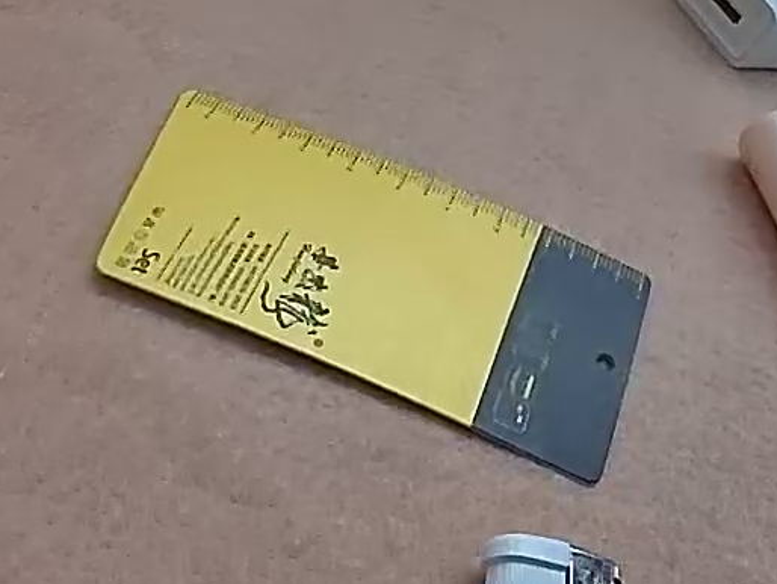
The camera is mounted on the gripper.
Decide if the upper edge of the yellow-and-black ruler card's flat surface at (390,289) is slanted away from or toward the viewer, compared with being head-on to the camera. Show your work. Normal (right, down, forward): (0.25, -0.59, -0.77)
Result: away
